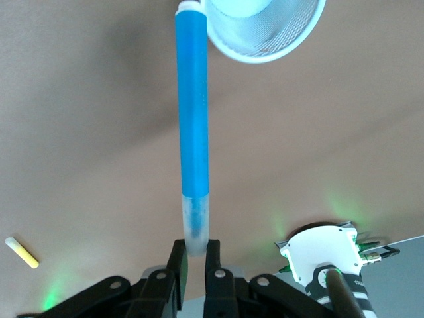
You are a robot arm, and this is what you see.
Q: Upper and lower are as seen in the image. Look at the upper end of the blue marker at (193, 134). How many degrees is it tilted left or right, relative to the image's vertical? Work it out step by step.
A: Ends: upper (190, 0); lower (197, 255)
Result: 2 degrees left.
